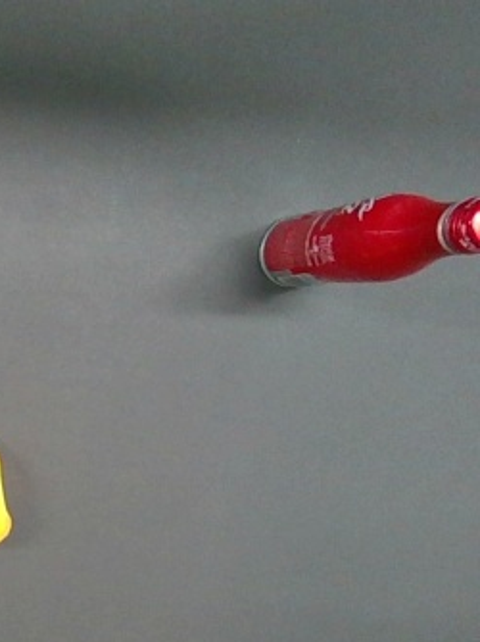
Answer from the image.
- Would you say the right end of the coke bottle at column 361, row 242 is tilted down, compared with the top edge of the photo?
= nope
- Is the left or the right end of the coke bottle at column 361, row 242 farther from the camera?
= left
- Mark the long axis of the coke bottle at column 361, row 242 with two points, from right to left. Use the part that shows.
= column 479, row 221 and column 260, row 260
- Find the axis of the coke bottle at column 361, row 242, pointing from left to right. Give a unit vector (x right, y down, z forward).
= x=0.55, y=-0.01, z=-0.84
